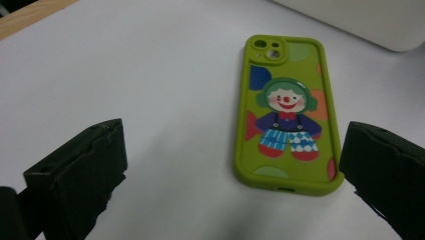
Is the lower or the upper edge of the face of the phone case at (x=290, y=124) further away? the upper edge
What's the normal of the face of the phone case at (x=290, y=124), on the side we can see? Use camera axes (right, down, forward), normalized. [-0.04, -0.51, -0.86]
